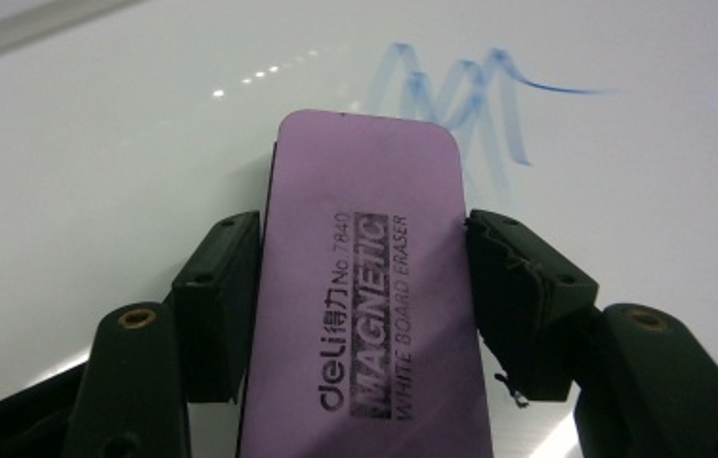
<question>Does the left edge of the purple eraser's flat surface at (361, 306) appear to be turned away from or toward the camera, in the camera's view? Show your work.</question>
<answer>Normal (right, down, forward): (0.14, -0.43, -0.89)
Result: Toward</answer>
